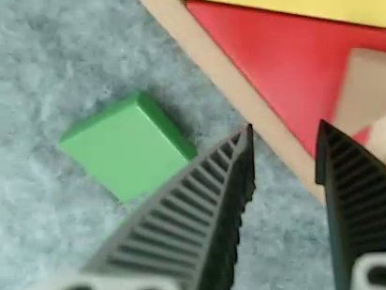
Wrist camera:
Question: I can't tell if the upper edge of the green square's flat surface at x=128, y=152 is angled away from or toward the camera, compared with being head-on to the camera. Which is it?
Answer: Toward.

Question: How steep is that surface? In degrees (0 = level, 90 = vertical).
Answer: 1 deg.

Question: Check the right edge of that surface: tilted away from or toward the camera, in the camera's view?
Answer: Toward.

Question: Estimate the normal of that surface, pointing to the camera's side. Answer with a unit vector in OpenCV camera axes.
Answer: x=-0.21, y=0.62, z=-0.76

